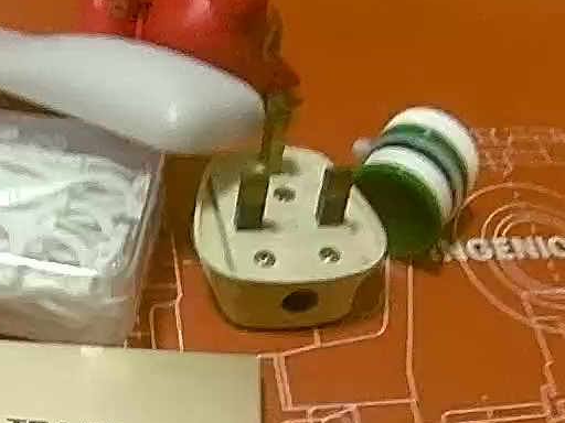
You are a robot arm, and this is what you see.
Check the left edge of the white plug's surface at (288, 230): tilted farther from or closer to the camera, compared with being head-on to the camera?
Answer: closer to the camera
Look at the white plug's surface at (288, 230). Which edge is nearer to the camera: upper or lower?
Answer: the lower edge
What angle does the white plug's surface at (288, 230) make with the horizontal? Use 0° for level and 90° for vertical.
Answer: 1 deg
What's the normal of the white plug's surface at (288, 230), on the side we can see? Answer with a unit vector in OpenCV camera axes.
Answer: (0.13, -0.71, -0.70)
